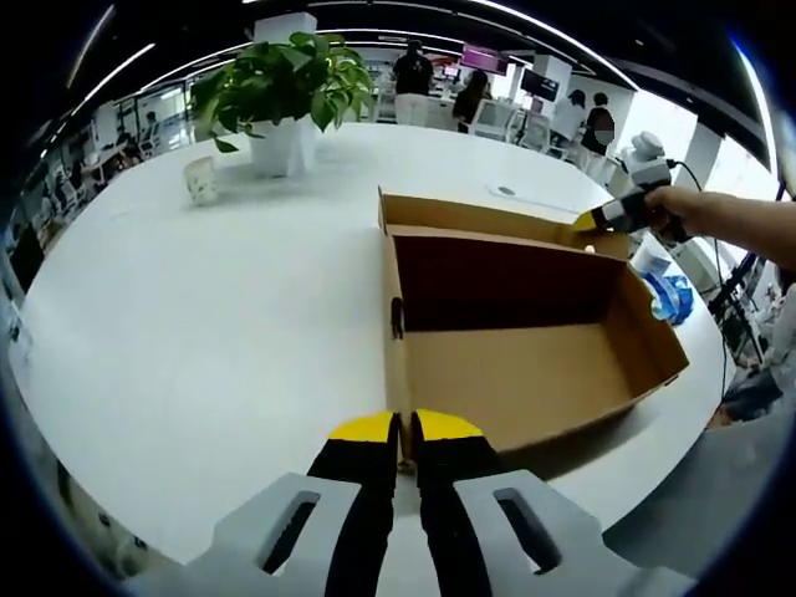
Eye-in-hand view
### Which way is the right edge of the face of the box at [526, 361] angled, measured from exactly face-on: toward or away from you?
away

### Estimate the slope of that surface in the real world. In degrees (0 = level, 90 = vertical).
0°

